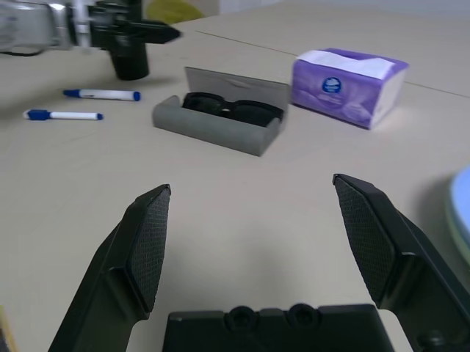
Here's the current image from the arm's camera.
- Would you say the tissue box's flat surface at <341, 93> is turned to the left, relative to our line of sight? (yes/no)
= Yes
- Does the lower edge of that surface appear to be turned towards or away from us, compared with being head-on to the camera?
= Away from us
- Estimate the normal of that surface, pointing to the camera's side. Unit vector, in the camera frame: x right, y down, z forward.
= [-0.65, 0.46, -0.60]
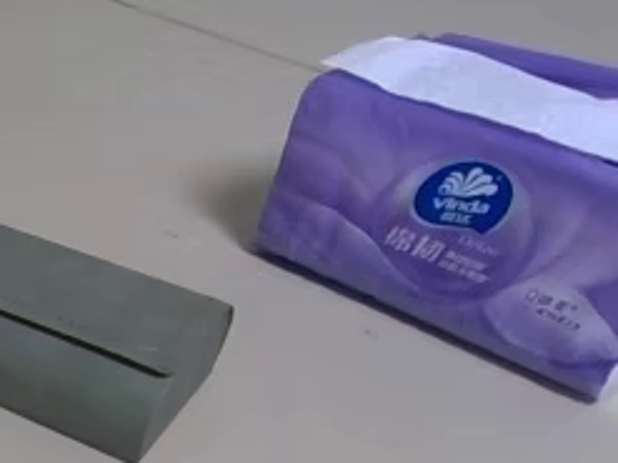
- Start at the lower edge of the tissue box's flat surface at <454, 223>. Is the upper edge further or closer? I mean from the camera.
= Closer
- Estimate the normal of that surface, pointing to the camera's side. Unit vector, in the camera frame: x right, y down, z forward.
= [-0.44, 0.20, -0.88]
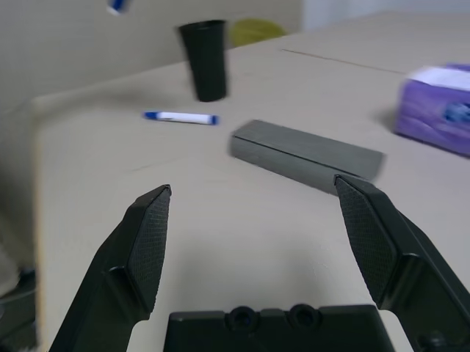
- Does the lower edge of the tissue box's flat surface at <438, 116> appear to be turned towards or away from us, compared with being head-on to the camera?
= Away from us
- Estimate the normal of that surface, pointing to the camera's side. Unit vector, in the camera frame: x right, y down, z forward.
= [-0.82, 0.37, -0.43]
